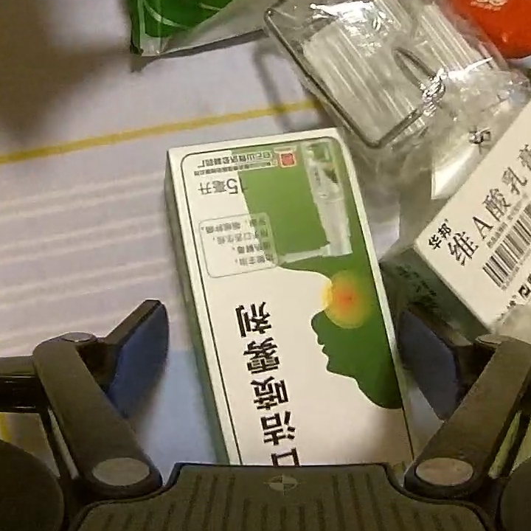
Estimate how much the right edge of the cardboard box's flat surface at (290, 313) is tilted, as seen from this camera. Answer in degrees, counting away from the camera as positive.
13
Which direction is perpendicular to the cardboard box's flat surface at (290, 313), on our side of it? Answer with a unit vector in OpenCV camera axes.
x=0.17, y=-0.16, z=-0.97
